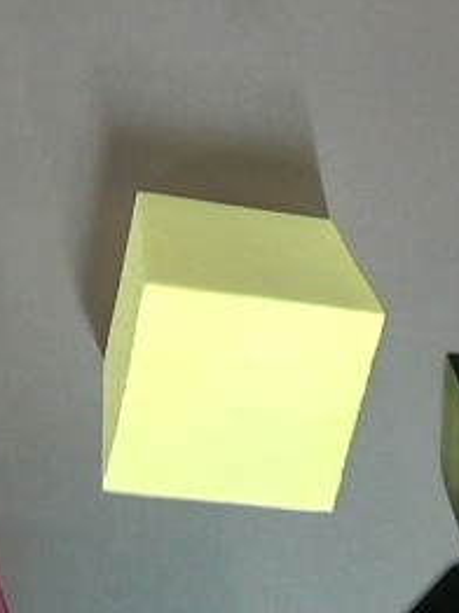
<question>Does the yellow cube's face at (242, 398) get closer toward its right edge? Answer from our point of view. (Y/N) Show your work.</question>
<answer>Normal (right, down, forward): x=0.12, y=0.47, z=-0.87
Result: N</answer>
